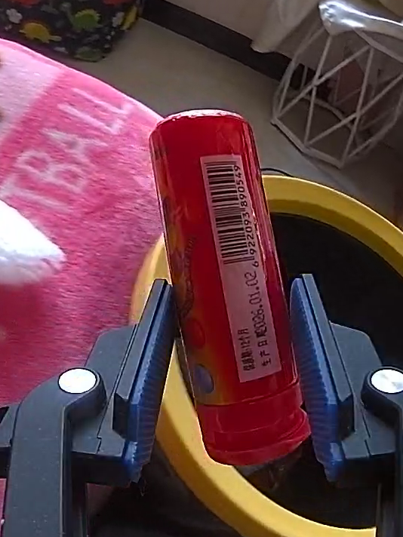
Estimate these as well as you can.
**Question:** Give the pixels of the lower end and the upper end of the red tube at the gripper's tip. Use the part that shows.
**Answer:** <264, 465> and <192, 110>

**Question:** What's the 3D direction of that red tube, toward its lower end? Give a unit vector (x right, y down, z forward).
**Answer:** x=0.19, y=0.98, z=0.04

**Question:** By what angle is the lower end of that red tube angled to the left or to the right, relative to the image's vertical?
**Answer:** to the right by 11 degrees

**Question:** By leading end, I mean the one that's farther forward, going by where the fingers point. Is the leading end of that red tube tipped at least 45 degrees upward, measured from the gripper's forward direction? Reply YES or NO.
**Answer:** YES

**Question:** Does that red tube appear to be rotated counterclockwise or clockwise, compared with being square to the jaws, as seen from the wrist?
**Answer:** counterclockwise

